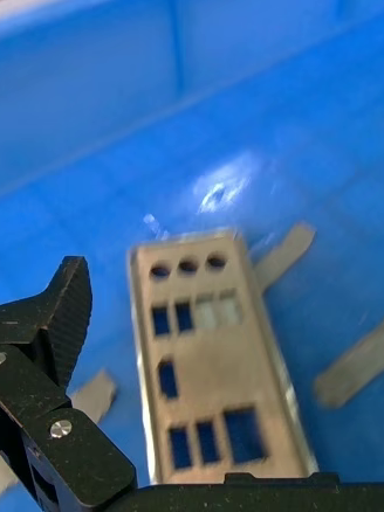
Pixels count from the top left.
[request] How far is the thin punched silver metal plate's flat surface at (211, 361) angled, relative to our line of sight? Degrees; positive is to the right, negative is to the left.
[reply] -6
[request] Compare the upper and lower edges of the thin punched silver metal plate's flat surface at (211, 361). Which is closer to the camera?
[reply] Lower
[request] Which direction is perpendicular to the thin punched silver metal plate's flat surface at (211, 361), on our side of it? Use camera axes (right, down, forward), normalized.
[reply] (-0.12, -0.63, -0.76)
